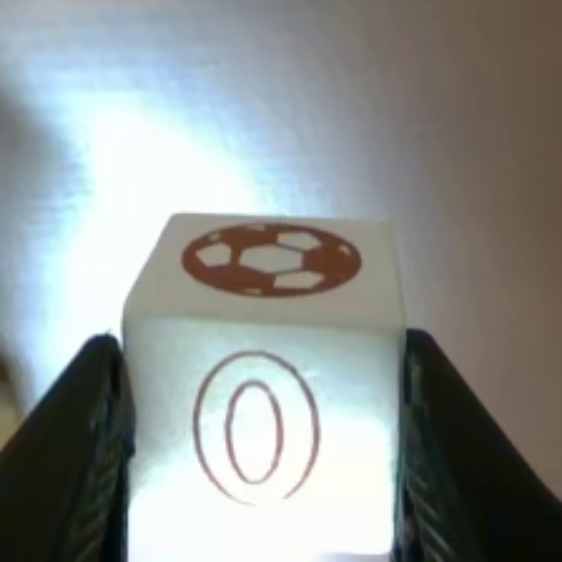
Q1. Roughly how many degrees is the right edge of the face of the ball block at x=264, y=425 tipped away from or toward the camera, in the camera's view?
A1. 6 degrees toward.

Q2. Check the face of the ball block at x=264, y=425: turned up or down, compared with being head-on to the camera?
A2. Down.

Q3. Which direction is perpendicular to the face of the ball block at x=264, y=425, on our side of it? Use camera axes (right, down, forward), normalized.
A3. x=-0.07, y=0.34, z=-0.94

